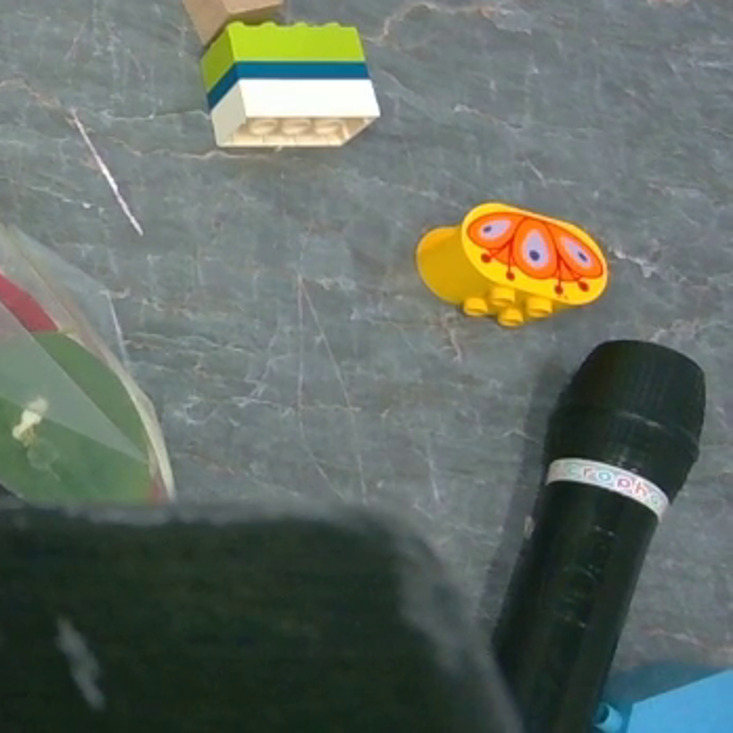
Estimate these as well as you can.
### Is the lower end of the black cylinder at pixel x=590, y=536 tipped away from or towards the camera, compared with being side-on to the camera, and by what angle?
Towards by 18°.

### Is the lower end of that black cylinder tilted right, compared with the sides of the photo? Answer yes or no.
No.

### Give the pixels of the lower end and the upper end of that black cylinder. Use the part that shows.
x=526, y=730 and x=653, y=345

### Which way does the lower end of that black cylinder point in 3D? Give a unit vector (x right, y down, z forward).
(-0.34, 0.87, -0.36)

